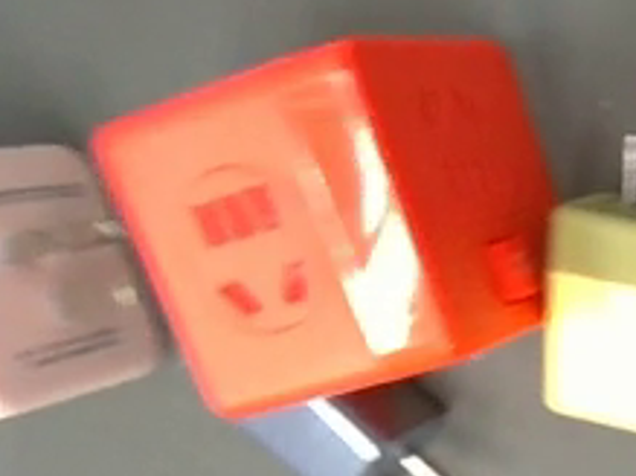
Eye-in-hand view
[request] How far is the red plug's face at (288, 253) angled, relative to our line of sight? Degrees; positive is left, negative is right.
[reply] 38
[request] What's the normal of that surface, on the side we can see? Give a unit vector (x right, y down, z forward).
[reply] x=-0.59, y=0.16, z=-0.79
